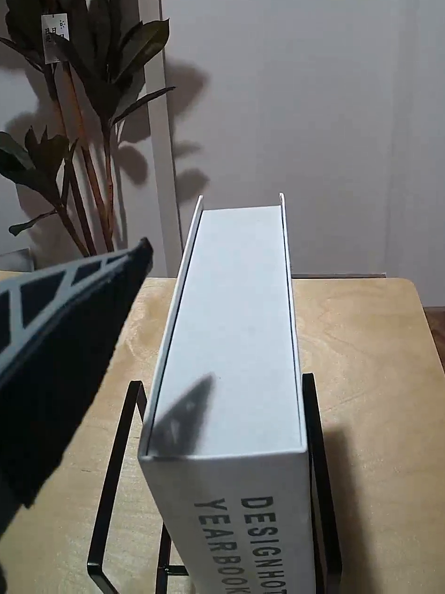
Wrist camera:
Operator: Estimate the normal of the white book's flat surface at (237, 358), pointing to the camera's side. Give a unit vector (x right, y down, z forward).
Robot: (-0.09, -0.80, -0.60)
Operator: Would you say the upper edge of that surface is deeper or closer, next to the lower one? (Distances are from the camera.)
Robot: deeper
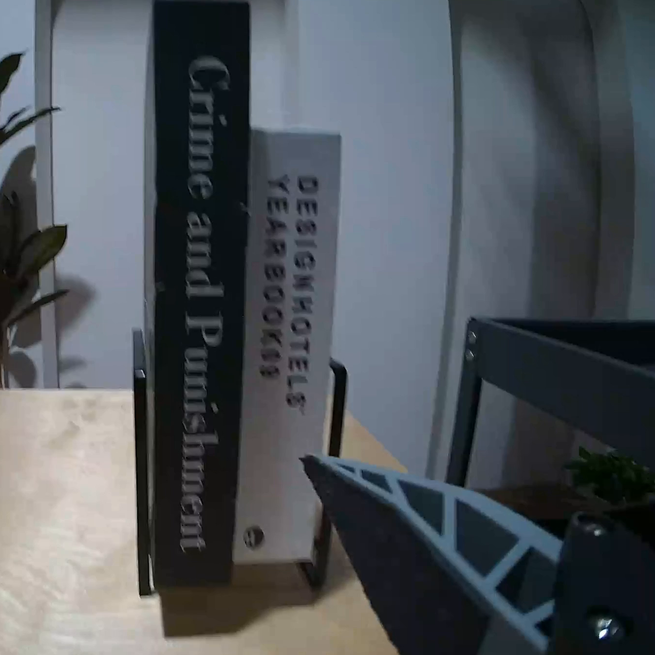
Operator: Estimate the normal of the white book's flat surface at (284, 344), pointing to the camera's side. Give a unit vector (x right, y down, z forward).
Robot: (0.40, 0.18, -0.90)
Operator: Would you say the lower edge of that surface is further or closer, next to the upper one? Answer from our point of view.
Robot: further
